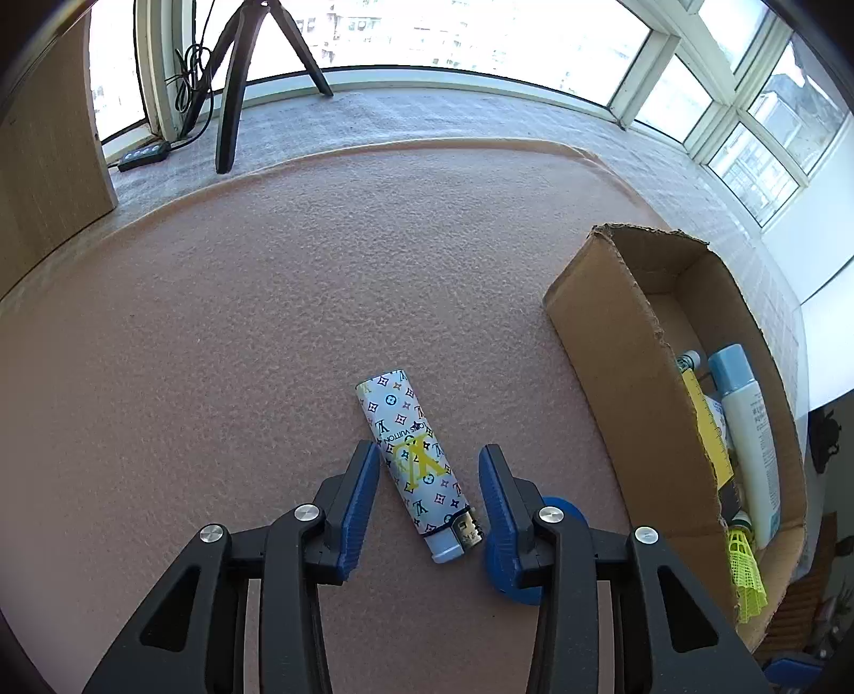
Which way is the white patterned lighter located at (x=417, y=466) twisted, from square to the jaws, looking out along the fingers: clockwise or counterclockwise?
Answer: Counterclockwise.
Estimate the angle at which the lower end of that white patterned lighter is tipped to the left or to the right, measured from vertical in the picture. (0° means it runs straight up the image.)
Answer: 26° to the right.
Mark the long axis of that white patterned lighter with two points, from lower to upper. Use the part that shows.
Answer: (x=462, y=554) and (x=375, y=376)
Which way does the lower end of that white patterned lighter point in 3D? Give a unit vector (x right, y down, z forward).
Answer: (0.43, 0.83, -0.34)
